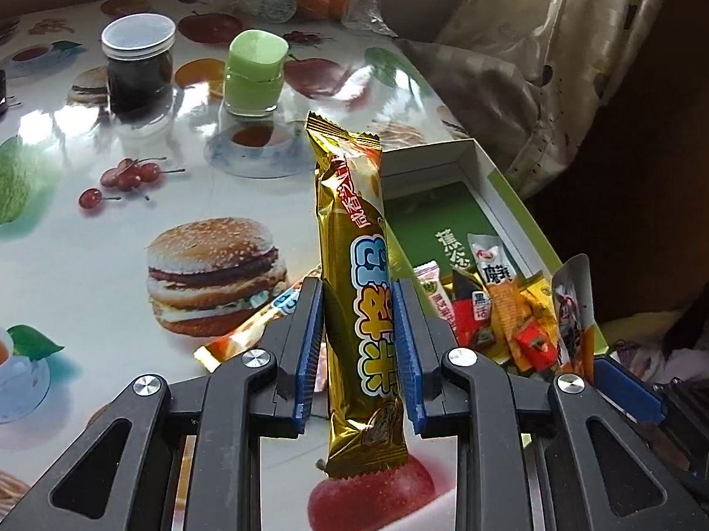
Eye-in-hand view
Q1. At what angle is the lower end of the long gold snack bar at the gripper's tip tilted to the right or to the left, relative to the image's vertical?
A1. 5° to the right

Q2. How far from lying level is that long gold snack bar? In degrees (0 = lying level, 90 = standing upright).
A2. 9°

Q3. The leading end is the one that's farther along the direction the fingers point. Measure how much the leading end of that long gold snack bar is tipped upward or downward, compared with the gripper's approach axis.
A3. 48° upward

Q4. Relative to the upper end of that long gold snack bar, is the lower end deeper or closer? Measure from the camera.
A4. Closer

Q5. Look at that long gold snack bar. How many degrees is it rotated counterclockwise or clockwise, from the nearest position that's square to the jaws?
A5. 6° counterclockwise

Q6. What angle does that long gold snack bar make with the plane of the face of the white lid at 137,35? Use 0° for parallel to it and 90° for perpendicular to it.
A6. 7°

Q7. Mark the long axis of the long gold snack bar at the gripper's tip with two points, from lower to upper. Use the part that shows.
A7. 373,475 and 341,110

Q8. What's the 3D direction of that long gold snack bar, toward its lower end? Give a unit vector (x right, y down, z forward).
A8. x=0.08, y=0.96, z=-0.26

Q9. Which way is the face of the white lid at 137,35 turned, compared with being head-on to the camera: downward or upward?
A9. Upward

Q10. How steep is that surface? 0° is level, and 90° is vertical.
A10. 3°

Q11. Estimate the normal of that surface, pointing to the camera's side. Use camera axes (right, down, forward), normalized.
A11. x=0.35, y=-0.39, z=-0.85

